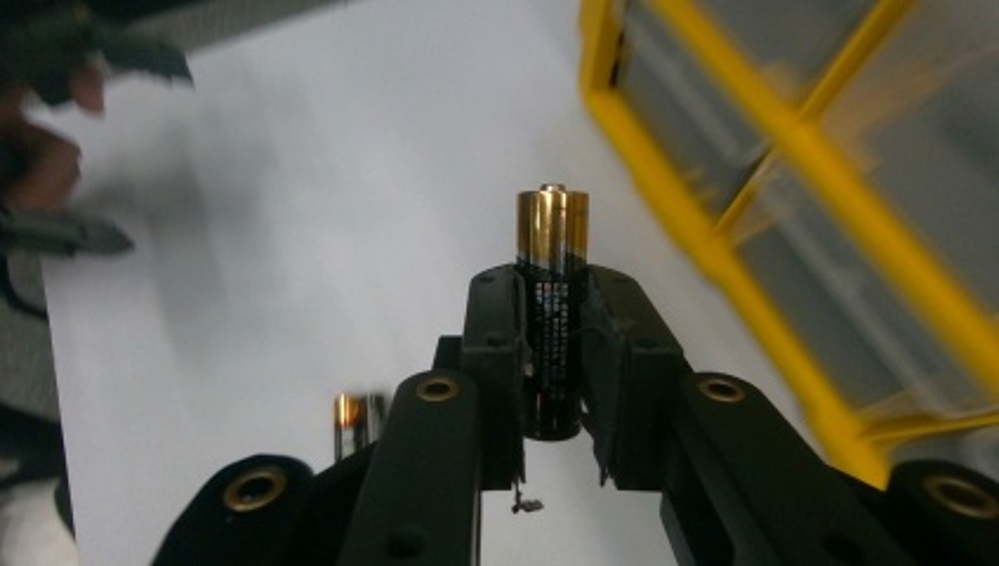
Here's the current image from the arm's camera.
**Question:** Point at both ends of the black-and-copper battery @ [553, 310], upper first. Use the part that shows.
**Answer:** [550, 184] and [555, 440]

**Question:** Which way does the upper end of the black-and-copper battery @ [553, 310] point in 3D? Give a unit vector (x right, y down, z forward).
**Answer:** (-0.04, -0.98, -0.19)

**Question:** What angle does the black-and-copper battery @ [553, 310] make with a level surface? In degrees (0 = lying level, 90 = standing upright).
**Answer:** 33 degrees.

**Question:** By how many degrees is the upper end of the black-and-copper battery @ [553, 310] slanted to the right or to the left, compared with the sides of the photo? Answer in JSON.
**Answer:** {"direction": "left", "degrees": 1}

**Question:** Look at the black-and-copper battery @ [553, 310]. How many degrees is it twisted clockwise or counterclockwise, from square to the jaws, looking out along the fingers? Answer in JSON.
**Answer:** {"direction": "CCW", "degrees": 3}

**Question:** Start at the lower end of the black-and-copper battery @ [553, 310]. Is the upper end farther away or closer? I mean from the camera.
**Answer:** Closer.

